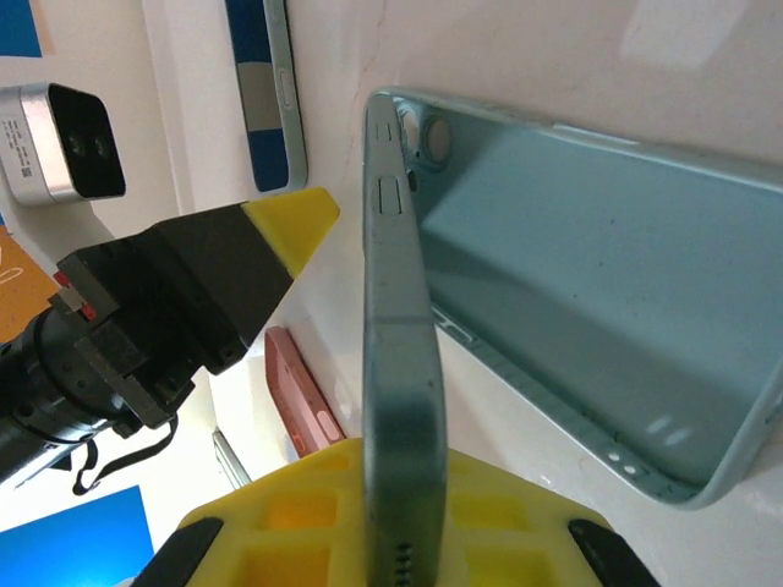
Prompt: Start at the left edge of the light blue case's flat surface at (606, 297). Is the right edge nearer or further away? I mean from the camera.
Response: nearer

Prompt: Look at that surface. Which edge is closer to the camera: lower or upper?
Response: upper

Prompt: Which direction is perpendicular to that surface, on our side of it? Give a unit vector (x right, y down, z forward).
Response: (-0.85, 0.18, -0.50)

